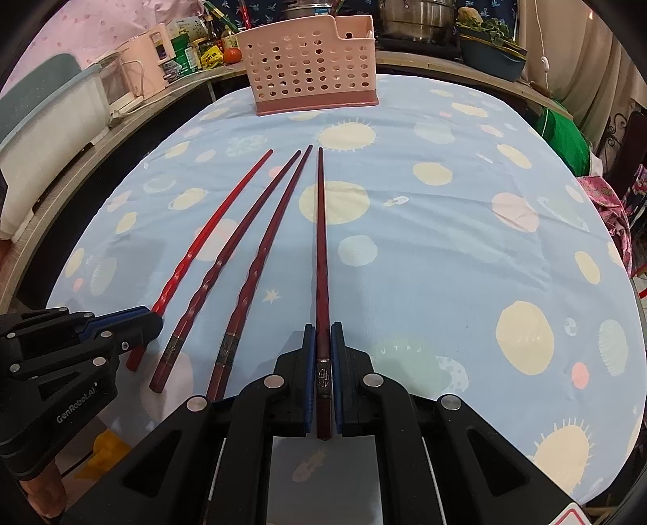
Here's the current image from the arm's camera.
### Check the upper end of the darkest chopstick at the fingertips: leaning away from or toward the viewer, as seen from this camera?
Away.

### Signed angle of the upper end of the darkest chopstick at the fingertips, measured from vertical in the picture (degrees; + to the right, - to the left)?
-1

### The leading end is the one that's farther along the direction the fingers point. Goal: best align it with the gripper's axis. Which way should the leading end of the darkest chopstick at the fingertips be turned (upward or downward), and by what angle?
Turn it down by 39°.

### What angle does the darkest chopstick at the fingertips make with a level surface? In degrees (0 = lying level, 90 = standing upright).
3°.

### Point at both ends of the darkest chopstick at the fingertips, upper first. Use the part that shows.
(320, 147) and (324, 439)

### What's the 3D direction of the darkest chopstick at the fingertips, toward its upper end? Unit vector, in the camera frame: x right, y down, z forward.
(-0.01, -0.79, 0.62)

